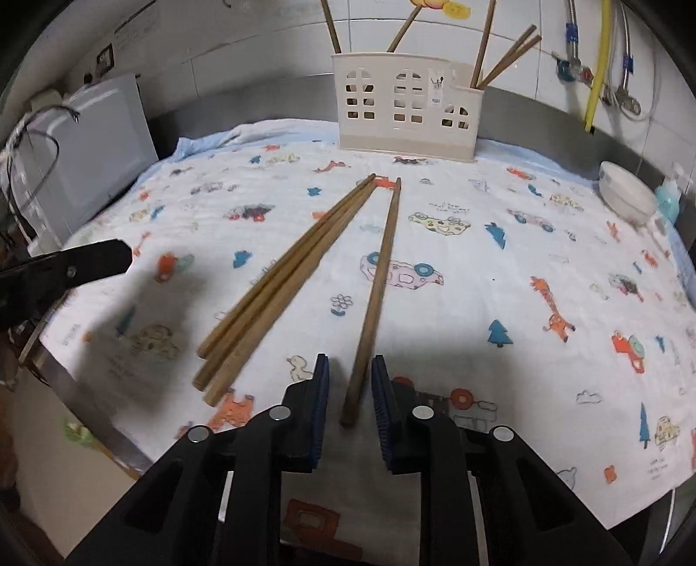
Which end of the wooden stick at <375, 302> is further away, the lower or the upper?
the upper end

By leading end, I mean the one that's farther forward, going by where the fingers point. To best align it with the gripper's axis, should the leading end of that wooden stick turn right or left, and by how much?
turn it 16 deg left

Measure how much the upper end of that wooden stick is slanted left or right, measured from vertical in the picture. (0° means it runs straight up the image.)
12 deg right

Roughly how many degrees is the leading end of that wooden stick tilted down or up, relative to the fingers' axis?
36 deg up

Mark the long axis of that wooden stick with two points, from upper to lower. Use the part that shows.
<399, 177> and <346, 426>

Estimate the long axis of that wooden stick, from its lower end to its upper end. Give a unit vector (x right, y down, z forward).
[0.23, -0.72, 0.66]

